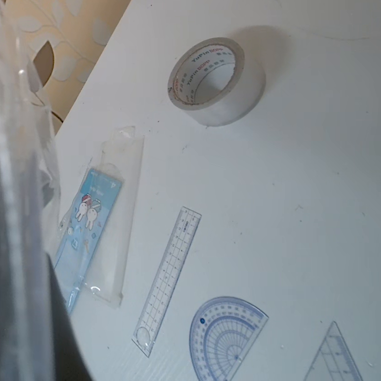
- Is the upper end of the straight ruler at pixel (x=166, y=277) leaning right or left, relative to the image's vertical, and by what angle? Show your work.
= Ends: upper (x=191, y=210); lower (x=140, y=351)
Result: 20° right.
